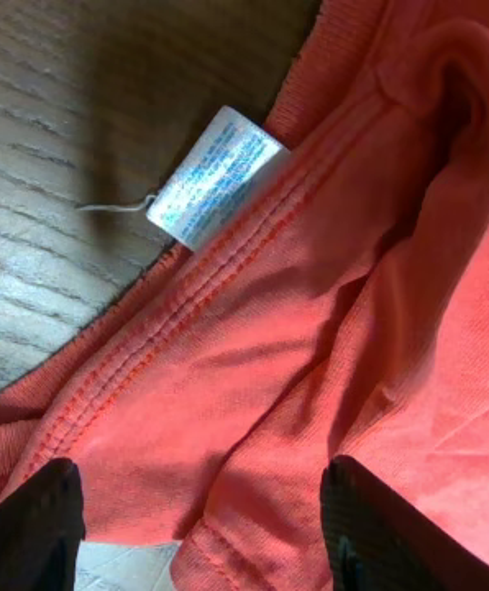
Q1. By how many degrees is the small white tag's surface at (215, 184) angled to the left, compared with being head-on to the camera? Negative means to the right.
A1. -5

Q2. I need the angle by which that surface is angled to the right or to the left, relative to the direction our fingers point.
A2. To the right by 4°

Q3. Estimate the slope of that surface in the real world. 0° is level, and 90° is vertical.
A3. 3°

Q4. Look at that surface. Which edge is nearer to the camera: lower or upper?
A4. The upper edge

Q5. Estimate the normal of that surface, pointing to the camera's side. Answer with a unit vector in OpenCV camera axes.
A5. x=0.14, y=0.38, z=-0.92

